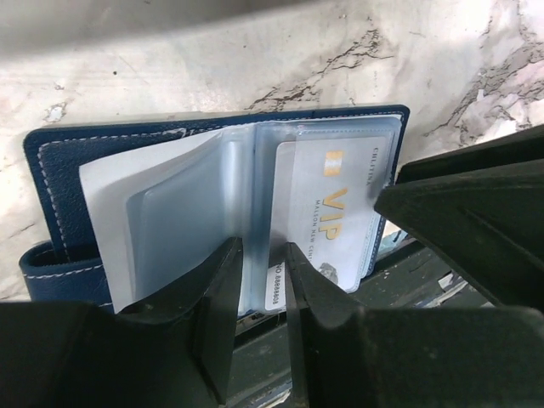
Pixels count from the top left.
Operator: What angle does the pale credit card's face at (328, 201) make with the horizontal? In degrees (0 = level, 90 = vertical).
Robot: 5 degrees
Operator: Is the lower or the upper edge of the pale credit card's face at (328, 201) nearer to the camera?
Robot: the upper edge
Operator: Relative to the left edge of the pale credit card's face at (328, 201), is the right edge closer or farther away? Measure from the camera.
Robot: farther away
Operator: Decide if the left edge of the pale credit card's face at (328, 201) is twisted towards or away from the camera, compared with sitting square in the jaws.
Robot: towards the camera
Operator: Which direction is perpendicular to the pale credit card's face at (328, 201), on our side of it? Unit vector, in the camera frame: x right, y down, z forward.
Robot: x=0.38, y=0.42, z=-0.83
